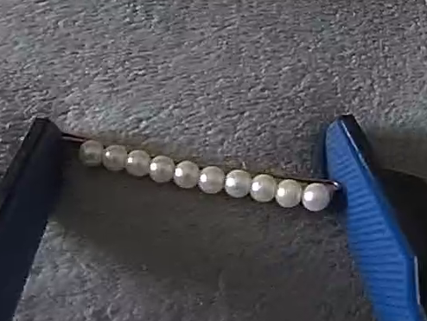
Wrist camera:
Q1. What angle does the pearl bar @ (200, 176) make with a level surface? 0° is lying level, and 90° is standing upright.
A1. 2°

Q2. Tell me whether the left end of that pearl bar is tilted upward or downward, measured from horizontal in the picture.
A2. upward

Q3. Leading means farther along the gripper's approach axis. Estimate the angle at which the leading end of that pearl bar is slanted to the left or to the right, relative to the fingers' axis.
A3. 75° to the left

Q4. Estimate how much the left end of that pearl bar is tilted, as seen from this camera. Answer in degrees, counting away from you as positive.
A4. 9

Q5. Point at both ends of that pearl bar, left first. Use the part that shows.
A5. (65, 145) and (336, 199)

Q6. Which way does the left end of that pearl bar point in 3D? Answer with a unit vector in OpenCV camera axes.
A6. [-0.97, -0.19, 0.13]

